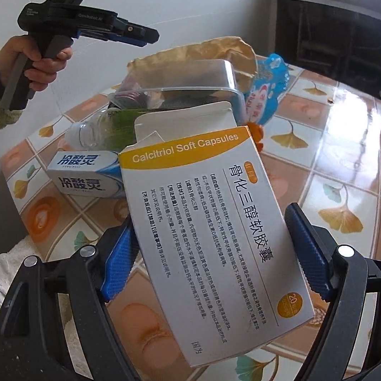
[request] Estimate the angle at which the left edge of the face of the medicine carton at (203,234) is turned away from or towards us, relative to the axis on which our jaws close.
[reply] towards by 4 degrees
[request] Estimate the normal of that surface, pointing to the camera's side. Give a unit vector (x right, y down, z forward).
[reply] x=-0.04, y=-0.30, z=-0.95
